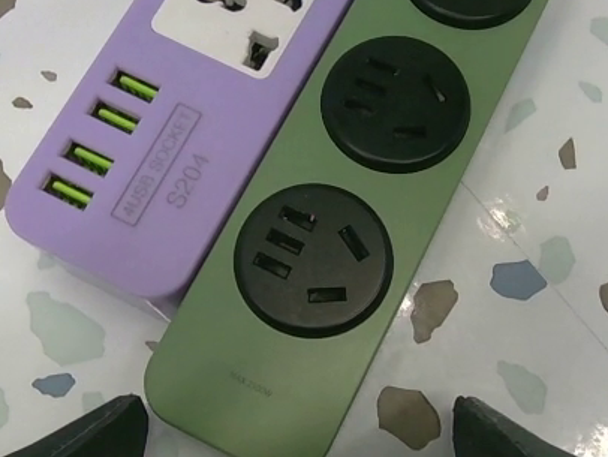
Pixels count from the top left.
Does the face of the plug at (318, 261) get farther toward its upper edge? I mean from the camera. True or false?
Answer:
true
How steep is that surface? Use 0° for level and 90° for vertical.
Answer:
1°
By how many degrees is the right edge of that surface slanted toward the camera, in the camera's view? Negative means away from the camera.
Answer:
1
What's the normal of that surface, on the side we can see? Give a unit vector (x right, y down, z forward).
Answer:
(-0.03, -0.35, -0.94)
